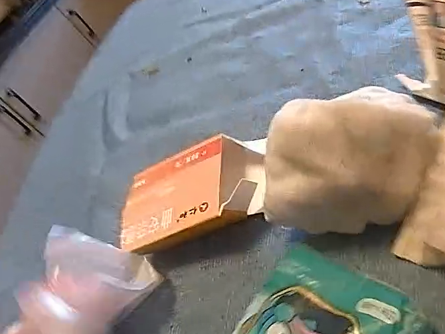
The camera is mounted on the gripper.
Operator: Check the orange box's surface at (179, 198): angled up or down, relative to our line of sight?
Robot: up
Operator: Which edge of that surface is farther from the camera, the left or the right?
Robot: the left edge
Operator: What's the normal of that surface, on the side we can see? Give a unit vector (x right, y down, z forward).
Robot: x=-0.56, y=-0.52, z=-0.64
